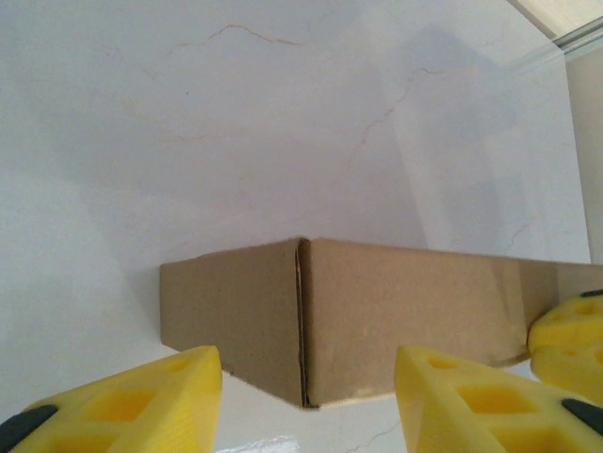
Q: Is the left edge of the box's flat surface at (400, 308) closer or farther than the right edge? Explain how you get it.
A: Normal (right, down, forward): x=0.58, y=-0.14, z=-0.80
Result: closer
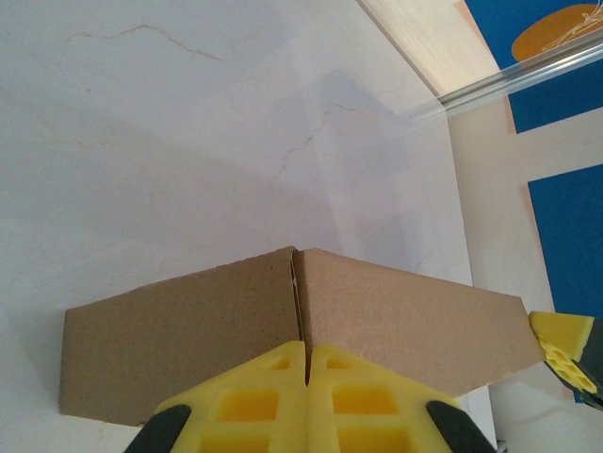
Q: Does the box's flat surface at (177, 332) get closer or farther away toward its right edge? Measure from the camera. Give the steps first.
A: Normal (right, down, forward): x=-0.60, y=-0.16, z=-0.78
Result: closer
